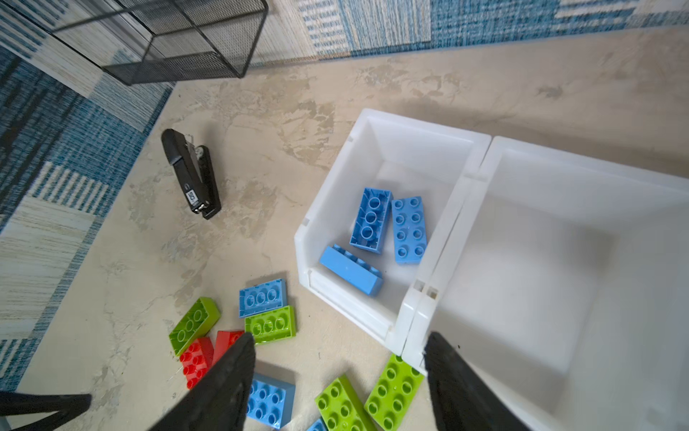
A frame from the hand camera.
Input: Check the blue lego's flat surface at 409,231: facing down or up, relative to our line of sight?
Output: Up
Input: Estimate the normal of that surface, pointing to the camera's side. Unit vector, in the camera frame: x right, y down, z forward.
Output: x=-0.31, y=-0.30, z=-0.90
